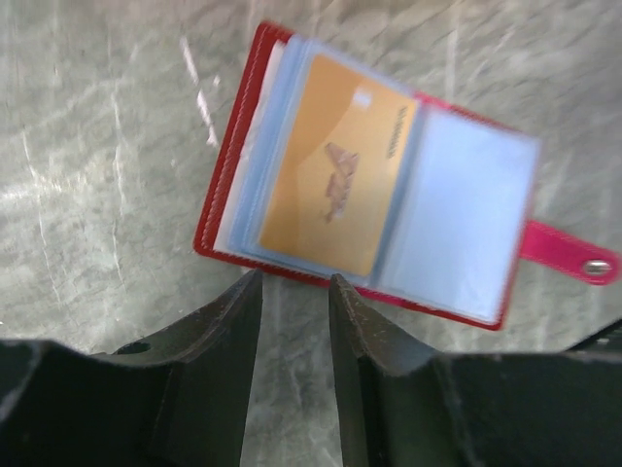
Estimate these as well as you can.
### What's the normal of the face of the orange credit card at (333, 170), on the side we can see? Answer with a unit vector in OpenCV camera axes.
(0.35, 0.05, -0.94)

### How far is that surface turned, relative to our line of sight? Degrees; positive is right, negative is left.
24

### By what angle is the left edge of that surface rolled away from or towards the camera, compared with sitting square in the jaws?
Towards by 20°

